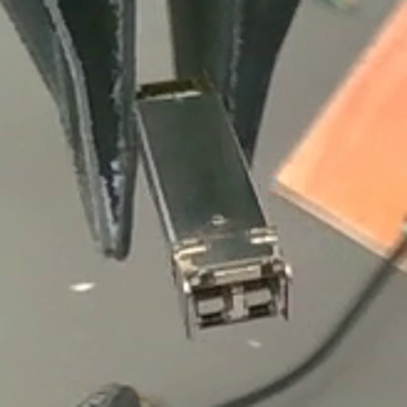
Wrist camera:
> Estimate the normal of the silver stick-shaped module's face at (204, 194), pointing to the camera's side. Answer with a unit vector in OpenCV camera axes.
x=-0.15, y=-0.78, z=-0.60
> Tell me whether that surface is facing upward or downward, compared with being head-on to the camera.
Up.
